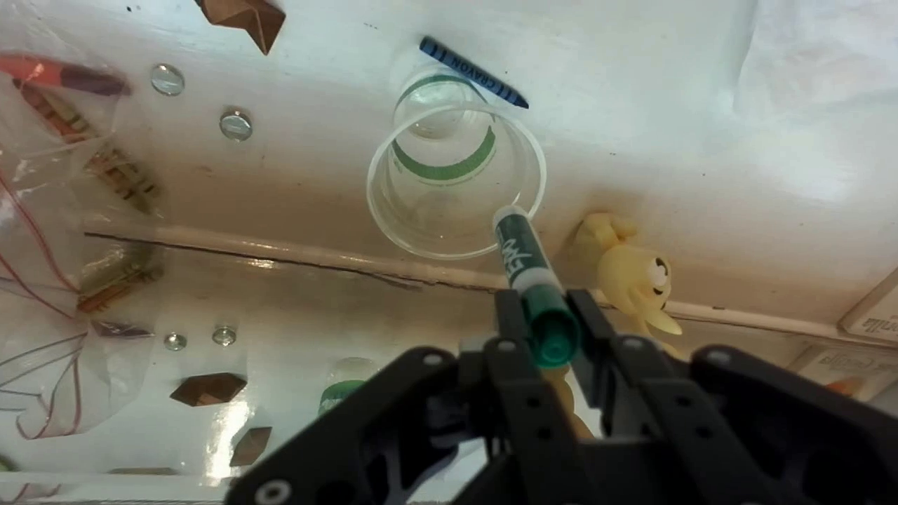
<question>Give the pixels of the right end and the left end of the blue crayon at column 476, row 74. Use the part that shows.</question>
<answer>column 529, row 106 and column 421, row 41</answer>
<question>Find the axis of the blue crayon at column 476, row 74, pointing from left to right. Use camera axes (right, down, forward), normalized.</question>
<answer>[0.84, 0.34, 0.42]</answer>
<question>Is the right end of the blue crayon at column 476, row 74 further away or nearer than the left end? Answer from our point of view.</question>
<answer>Further away.</answer>
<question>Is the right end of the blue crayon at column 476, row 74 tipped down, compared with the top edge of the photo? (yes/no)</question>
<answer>Yes.</answer>
